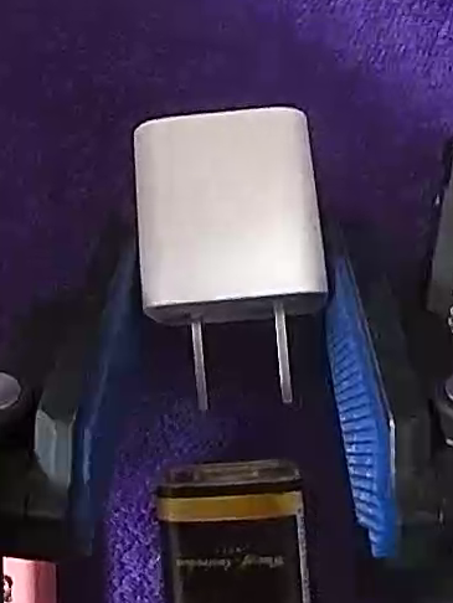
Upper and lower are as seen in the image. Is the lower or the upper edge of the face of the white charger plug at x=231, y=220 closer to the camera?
Lower
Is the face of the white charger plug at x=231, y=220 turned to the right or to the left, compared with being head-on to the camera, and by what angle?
4 deg left
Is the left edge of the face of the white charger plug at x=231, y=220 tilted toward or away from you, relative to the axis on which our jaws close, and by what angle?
4 deg away
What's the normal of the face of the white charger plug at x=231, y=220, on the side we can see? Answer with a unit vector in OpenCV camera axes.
x=-0.07, y=-0.16, z=-0.98
